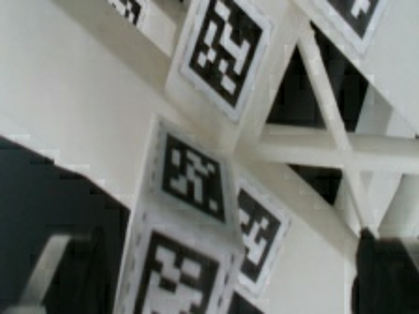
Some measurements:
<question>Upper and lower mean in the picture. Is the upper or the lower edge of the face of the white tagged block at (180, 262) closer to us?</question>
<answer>Upper</answer>
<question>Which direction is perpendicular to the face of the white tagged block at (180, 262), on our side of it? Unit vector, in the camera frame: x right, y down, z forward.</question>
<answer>[0.06, 0.44, -0.90]</answer>
